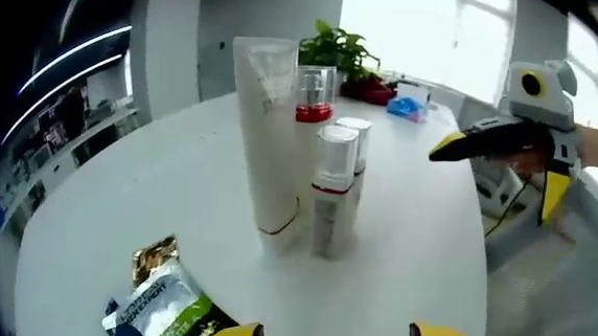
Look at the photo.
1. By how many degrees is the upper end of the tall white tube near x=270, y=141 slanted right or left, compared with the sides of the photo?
left by 3 degrees
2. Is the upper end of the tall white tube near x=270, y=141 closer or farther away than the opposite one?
closer
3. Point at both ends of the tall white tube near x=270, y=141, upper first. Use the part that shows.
x=270, y=33 and x=280, y=251
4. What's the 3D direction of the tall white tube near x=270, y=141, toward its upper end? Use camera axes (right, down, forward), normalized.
[0.00, -0.89, -0.46]
